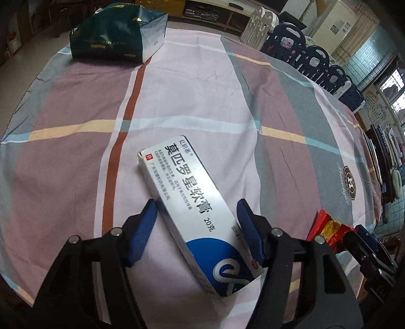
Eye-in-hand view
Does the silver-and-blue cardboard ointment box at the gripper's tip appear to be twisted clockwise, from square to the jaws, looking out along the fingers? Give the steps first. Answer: Ends: upper (x=160, y=140); lower (x=239, y=290)
Axis, lower to upper (right, down, forward): [-0.47, -0.83, 0.30]
Fingers: [-0.05, -0.28, 0.96]
Result: No
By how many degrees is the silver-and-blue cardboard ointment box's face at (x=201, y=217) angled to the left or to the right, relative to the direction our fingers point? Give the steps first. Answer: Normal (right, down, forward): [0.15, -0.41, -0.90]
Fingers: [-0.05, -0.28, 0.96]
Result: 7 deg right
